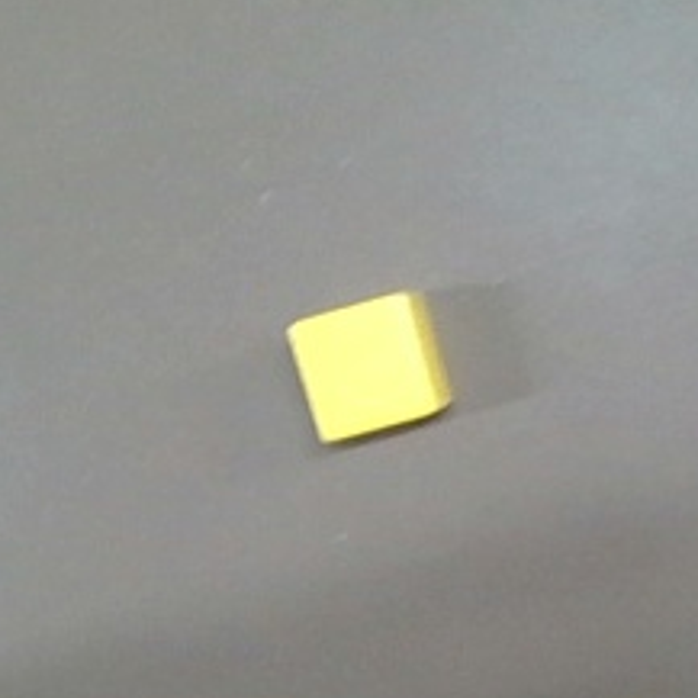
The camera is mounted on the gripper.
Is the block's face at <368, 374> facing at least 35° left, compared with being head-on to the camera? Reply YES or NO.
NO
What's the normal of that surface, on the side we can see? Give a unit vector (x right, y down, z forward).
[-0.24, 0.03, -0.97]
